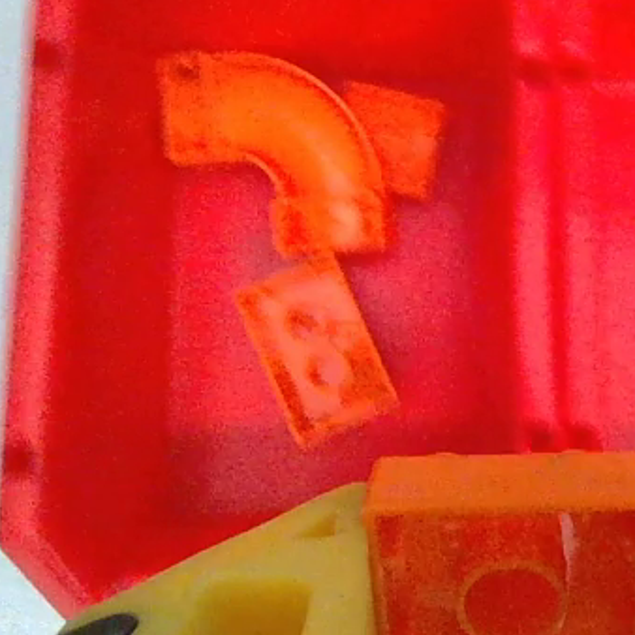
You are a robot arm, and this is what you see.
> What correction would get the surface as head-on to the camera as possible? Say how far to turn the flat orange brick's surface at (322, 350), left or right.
turn it 10 deg right
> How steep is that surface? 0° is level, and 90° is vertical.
4 deg
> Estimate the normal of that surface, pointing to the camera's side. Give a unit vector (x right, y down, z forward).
[-0.17, -0.04, -0.98]
